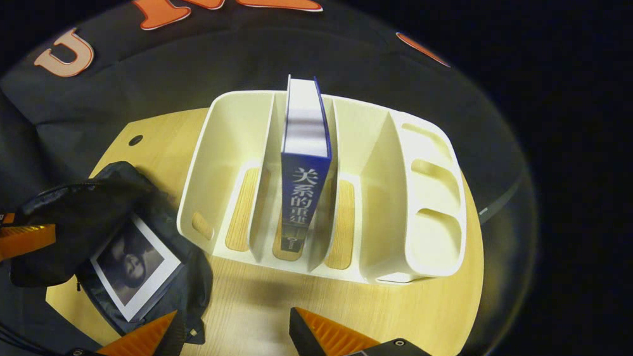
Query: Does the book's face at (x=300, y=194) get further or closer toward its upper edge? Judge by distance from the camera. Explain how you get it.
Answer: Normal (right, down, forward): [-0.06, 0.76, -0.65]
Result: Closer
